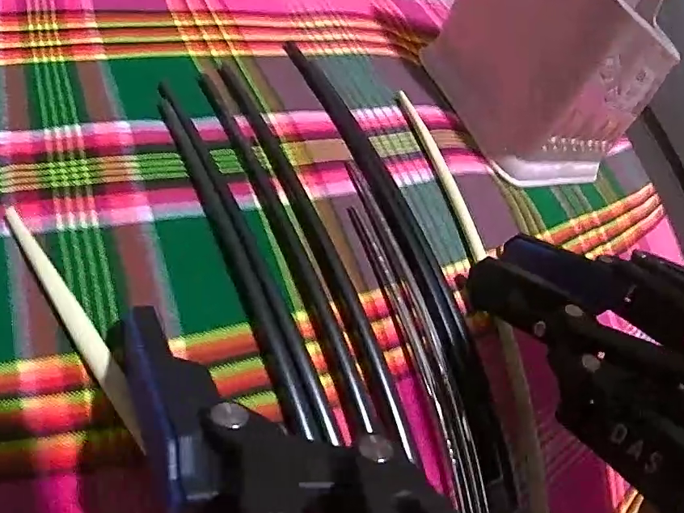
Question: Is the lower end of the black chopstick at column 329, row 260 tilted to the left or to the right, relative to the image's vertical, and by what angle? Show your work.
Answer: Ends: lower column 406, row 466; upper column 223, row 63
Result: 24° right

